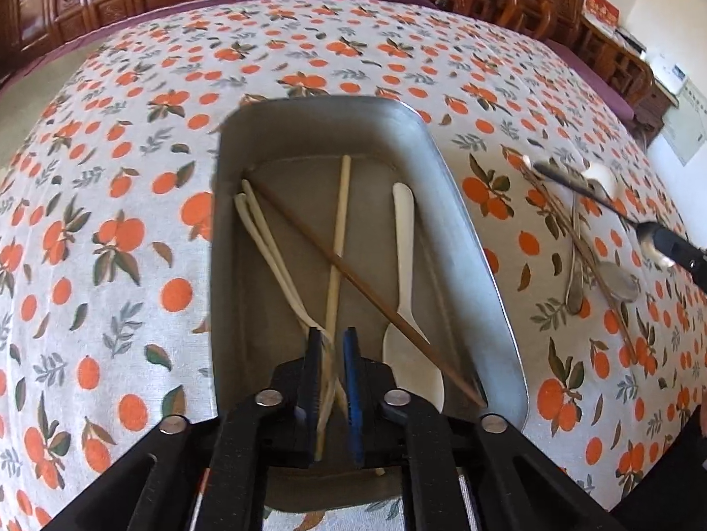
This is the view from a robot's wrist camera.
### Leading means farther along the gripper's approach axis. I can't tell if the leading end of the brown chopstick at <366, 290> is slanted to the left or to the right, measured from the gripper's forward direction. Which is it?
Left.

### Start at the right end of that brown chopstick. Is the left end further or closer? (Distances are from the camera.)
Further.

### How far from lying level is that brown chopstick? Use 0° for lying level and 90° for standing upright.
4 degrees.

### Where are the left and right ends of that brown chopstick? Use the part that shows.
<246, 173> and <486, 406>

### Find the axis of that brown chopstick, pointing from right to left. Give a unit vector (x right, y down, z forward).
x=-0.69, y=-0.66, z=0.31

